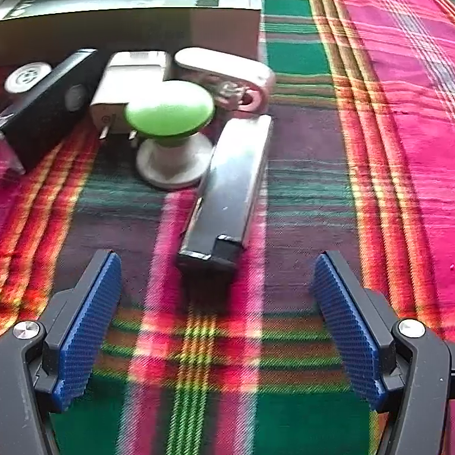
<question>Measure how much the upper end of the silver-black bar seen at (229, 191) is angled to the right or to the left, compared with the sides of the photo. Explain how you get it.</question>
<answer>Ends: upper (252, 109); lower (206, 273)
Result: 16 degrees to the right.</answer>
